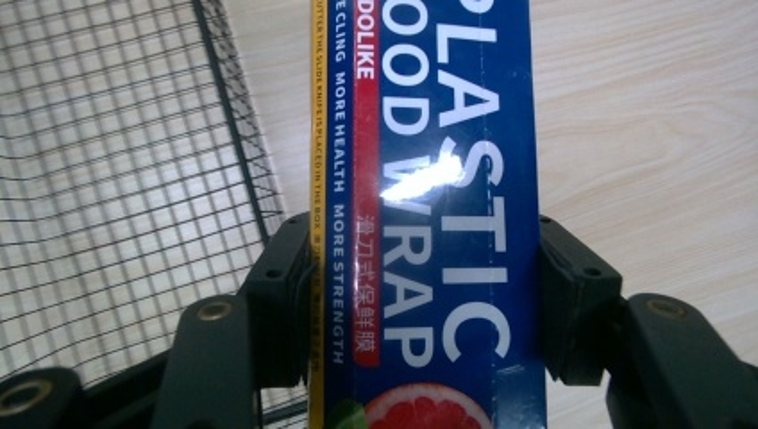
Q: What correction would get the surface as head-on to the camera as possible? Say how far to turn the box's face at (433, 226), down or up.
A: turn it down by 7 degrees
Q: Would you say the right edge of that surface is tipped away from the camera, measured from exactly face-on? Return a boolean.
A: true
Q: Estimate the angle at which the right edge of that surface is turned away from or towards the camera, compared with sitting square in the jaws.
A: away from the camera by 7 degrees
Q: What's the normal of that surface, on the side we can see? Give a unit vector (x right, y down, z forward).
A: (0.12, -0.15, -0.98)
